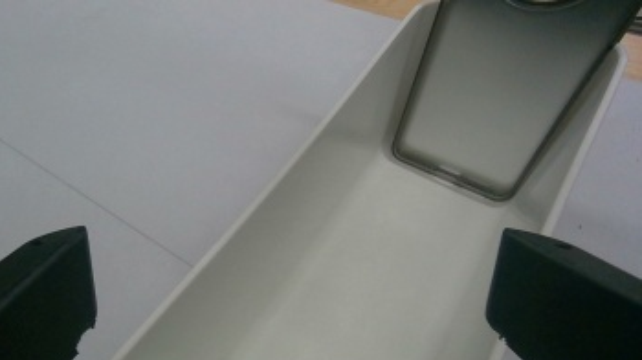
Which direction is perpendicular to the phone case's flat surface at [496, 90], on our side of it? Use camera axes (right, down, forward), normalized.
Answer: x=-0.50, y=0.48, z=-0.72
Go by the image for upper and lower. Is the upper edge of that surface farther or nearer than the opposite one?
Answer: nearer
